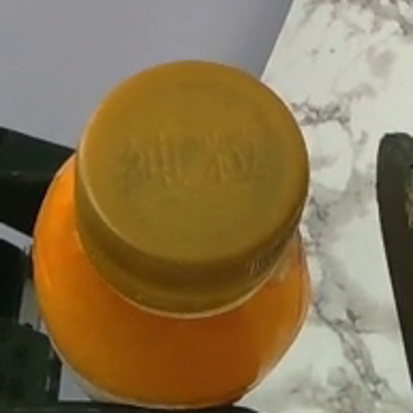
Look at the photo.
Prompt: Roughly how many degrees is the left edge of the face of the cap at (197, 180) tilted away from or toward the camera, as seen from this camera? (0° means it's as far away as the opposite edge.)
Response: 1 degree toward the camera.

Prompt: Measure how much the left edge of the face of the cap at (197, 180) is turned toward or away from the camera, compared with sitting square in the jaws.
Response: 3 degrees toward the camera.

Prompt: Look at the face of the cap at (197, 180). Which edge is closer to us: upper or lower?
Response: The lower edge.

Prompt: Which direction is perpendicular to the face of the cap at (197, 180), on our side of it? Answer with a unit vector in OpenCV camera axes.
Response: (0.03, -0.35, -0.94)

